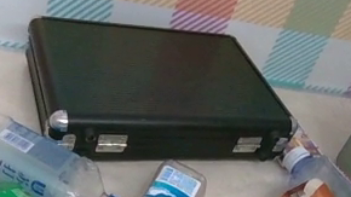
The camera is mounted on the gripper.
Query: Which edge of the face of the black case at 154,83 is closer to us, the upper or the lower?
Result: lower
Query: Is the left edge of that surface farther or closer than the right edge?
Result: closer
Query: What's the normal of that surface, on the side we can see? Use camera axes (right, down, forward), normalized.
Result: x=0.30, y=-0.78, z=-0.55
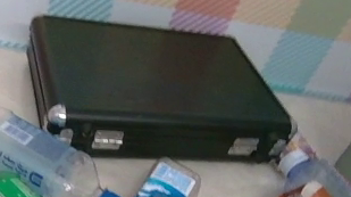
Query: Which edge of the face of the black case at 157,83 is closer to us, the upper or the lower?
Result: lower
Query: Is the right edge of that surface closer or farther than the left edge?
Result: farther
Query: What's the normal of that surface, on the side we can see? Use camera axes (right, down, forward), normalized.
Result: x=0.34, y=-0.78, z=-0.52
